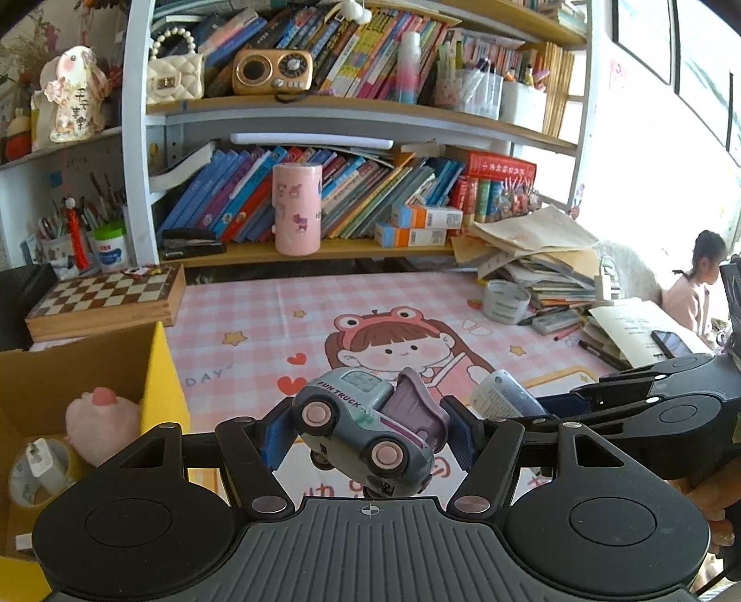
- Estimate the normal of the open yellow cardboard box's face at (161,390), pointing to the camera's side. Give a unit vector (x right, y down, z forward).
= x=0.93, y=-0.12, z=0.35
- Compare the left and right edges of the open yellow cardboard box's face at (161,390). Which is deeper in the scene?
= The right edge
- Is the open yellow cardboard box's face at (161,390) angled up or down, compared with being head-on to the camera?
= Up
